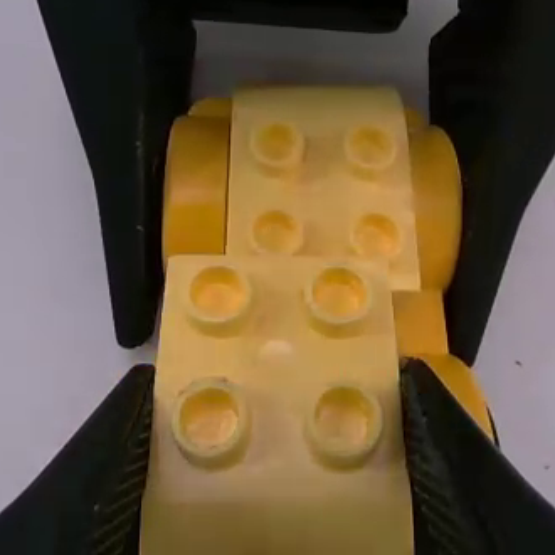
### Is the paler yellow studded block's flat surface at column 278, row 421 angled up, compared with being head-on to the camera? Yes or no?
Yes

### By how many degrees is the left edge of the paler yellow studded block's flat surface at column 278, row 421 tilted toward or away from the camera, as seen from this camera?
Toward the camera by 4°

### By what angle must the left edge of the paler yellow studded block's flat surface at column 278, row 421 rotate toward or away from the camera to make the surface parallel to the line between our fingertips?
Turn it away from the camera by 4°

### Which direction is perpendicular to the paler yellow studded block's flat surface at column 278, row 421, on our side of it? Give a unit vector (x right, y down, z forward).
[0.06, -0.41, -0.91]

